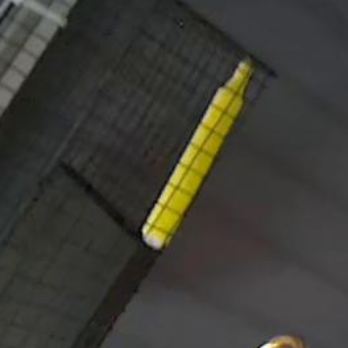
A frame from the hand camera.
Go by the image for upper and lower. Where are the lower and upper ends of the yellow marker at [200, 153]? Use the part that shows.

[148, 246] and [250, 62]

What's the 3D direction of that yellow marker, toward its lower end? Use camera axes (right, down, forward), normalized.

x=-0.48, y=0.88, z=-0.02

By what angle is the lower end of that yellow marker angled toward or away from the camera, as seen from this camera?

3 degrees toward the camera.

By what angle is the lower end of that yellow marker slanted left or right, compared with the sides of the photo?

29 degrees left.

